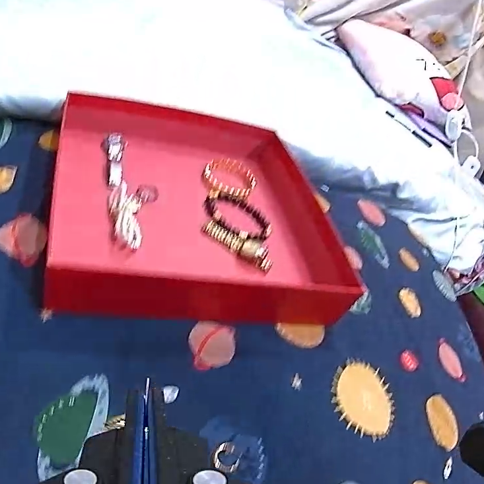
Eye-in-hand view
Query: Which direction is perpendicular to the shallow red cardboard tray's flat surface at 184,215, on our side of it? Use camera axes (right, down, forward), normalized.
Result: x=0.40, y=-0.68, z=-0.62
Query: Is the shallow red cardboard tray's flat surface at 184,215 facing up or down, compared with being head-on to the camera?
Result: Up
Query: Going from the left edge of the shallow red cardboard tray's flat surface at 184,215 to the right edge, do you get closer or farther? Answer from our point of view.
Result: Farther
